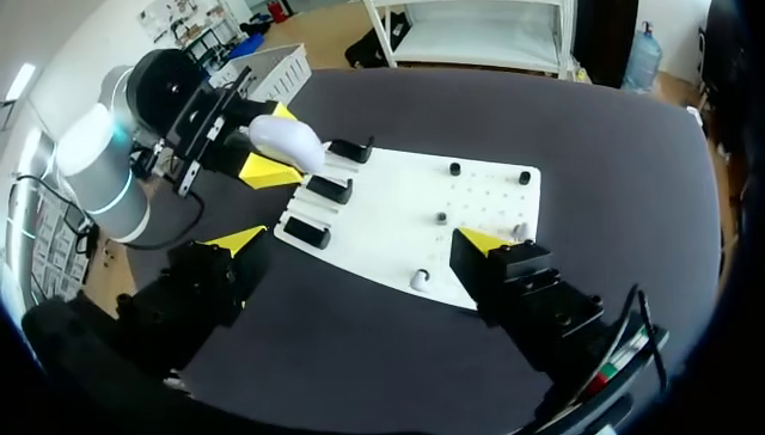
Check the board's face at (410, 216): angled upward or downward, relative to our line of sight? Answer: Up.
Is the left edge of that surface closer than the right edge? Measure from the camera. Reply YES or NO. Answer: NO
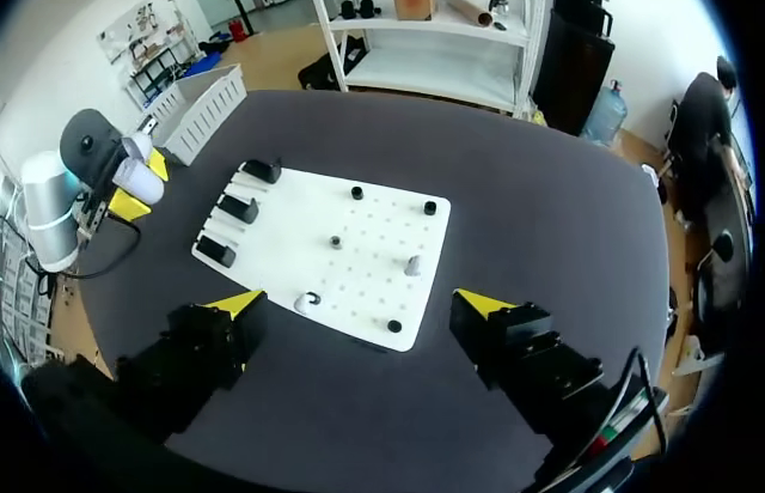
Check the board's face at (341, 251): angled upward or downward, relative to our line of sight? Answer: Up.
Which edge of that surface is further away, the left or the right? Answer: Left.
